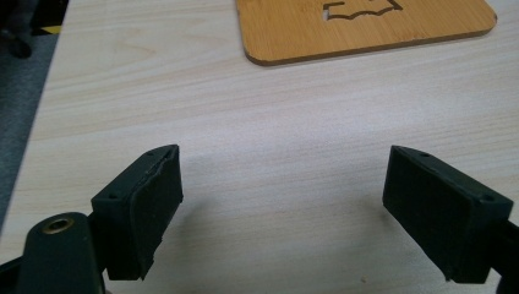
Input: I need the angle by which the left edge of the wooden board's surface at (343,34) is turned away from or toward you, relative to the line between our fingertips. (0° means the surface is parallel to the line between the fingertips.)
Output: away from me by 3°
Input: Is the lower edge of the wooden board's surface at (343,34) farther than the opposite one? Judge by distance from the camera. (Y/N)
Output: N
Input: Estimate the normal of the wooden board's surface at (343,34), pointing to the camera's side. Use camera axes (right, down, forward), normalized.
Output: x=-0.06, y=-0.48, z=-0.87
